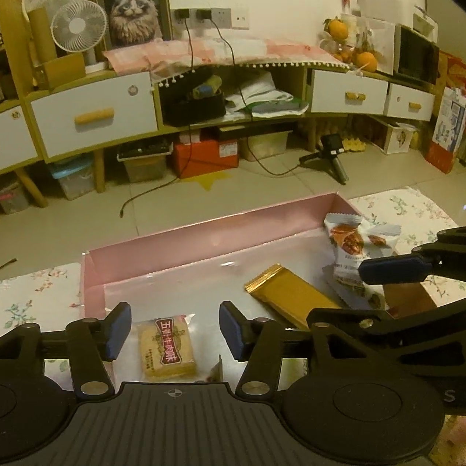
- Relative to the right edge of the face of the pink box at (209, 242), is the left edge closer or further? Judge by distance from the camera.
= Closer
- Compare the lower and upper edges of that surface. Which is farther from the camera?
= Lower
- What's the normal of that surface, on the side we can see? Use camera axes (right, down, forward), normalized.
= [0.39, 0.55, -0.74]
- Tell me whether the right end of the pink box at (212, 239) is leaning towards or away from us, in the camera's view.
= Away
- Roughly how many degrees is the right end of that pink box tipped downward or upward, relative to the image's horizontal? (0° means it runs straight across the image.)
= Up by 15°
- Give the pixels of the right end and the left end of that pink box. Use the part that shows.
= (352, 200) and (71, 276)
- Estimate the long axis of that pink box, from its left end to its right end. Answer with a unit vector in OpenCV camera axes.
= [0.92, -0.25, 0.31]
